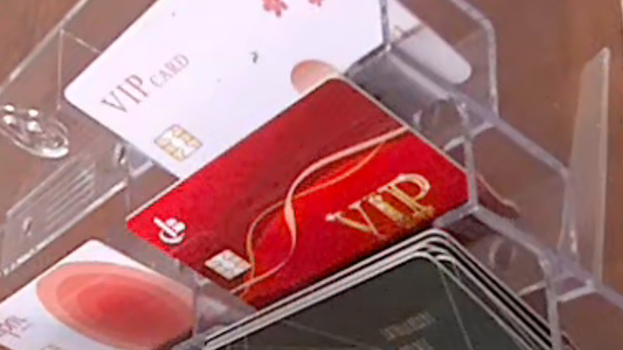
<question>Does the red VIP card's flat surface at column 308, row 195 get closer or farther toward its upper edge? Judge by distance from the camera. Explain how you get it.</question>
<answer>Normal (right, down, forward): x=-0.22, y=0.78, z=-0.58
Result: closer</answer>
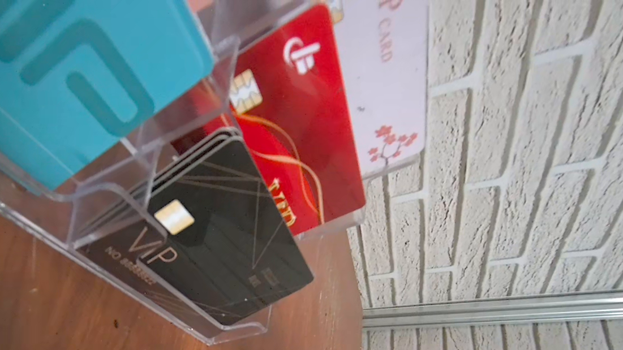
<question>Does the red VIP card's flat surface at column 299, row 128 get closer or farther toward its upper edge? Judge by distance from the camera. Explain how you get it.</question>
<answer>Normal (right, down, forward): x=0.24, y=0.72, z=-0.65
Result: closer</answer>
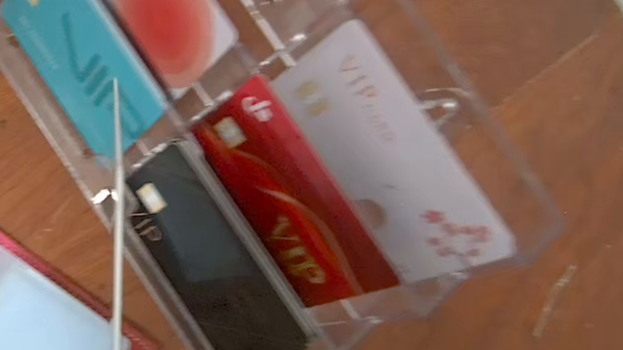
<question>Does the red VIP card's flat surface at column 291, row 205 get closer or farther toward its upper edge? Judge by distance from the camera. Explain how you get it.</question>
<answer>Normal (right, down, forward): x=-0.43, y=0.45, z=-0.78
Result: closer</answer>
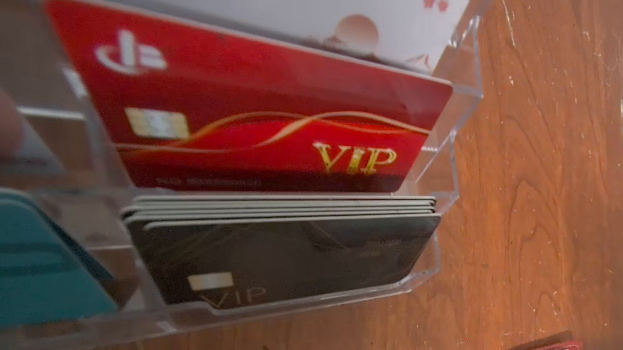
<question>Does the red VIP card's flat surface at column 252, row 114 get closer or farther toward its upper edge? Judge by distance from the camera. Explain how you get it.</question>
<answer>Normal (right, down, forward): x=0.16, y=0.80, z=-0.58
Result: closer</answer>
